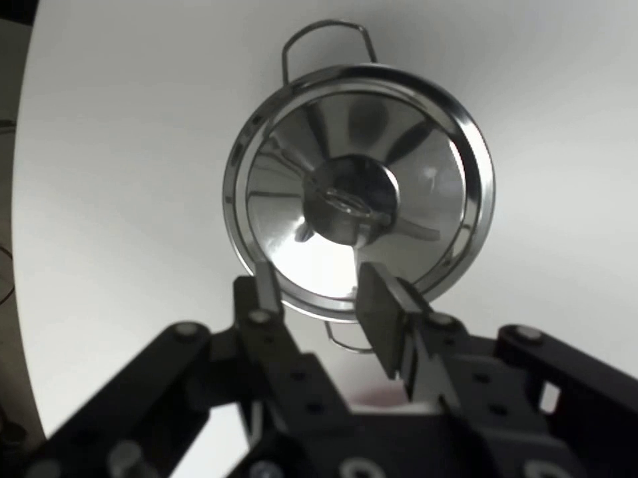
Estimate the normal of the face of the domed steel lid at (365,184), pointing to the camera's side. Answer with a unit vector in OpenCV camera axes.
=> (-0.04, 0.24, -0.97)
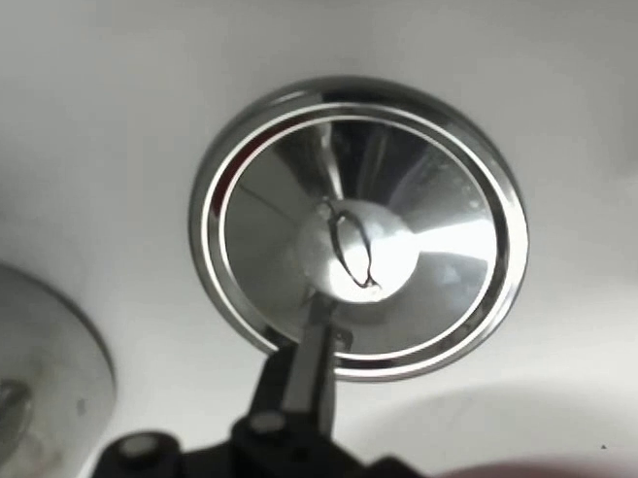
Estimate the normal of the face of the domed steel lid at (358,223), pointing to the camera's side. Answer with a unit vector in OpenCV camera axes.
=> (-0.10, 0.50, -0.86)
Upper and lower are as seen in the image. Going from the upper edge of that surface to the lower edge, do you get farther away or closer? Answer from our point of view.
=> farther away
